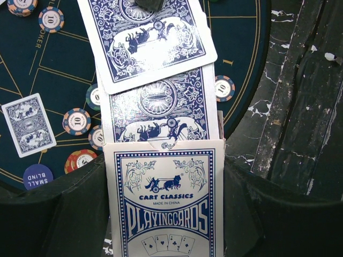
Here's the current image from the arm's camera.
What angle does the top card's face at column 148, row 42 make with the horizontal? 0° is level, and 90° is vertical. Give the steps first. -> Normal (right, down, forward): x=0.00, y=0.02, z=-1.00
Up: x=0.04, y=0.01, z=-1.00
Result: 2°.
